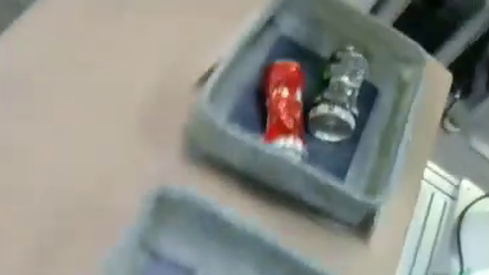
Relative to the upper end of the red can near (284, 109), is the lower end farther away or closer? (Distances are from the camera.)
Closer
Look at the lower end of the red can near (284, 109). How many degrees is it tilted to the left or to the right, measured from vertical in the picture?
1 degree right
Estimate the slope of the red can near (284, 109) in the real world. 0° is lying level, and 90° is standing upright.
4 degrees
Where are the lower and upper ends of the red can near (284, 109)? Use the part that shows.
(286, 158) and (283, 60)
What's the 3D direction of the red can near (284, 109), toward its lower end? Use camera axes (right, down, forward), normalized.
[0.00, 0.87, -0.50]
